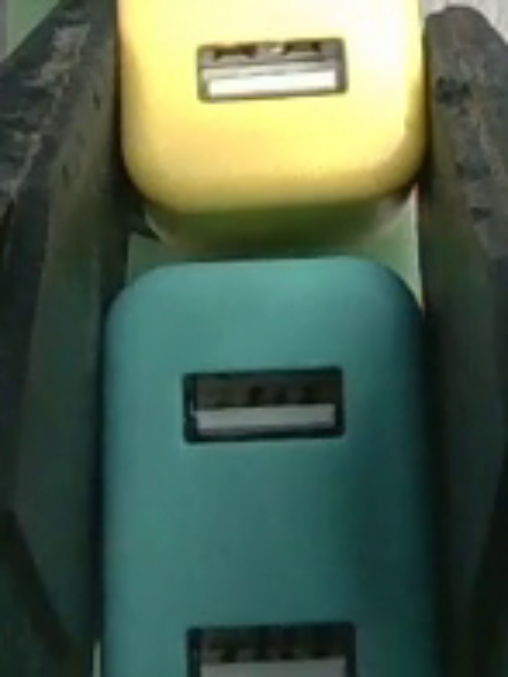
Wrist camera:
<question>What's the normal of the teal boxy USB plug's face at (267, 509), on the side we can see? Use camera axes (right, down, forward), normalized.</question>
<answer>[-0.01, -0.11, -0.99]</answer>
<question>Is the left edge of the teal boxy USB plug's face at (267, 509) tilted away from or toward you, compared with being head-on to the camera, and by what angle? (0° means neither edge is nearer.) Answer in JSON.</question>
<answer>{"direction": "none", "degrees": 0}</answer>
